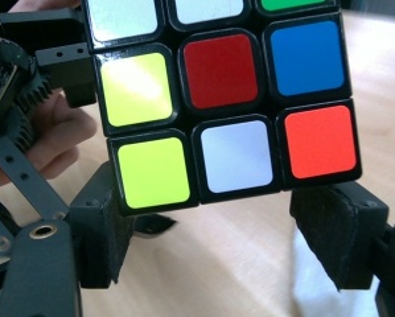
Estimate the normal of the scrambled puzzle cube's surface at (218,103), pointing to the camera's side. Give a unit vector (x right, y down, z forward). (-0.03, 0.16, -0.99)
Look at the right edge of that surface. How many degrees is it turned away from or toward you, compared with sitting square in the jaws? 4 deg toward me
